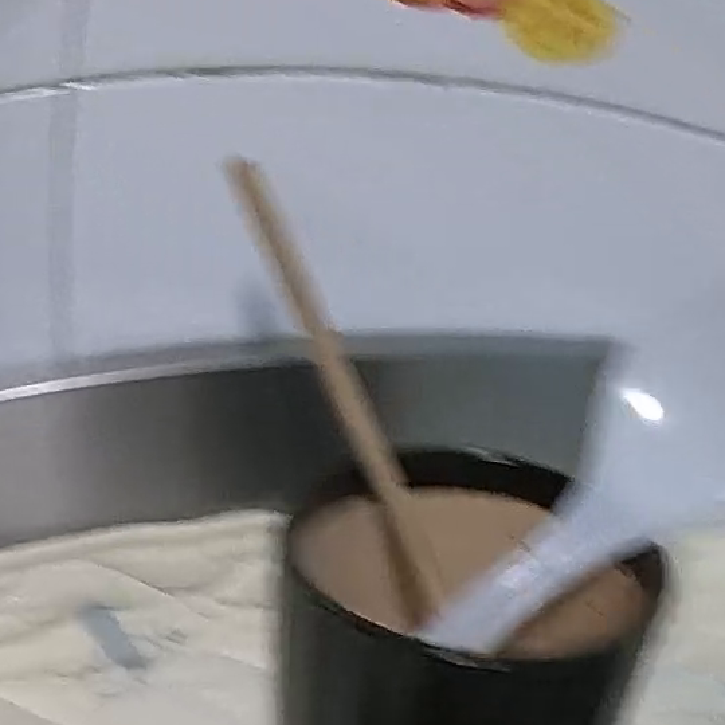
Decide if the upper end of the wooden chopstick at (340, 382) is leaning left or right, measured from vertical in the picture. Left
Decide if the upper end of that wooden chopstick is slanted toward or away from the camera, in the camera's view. Away
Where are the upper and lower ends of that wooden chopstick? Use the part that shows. (237, 155) and (446, 612)
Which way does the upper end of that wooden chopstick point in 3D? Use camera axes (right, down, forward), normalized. [-0.41, -0.89, 0.19]
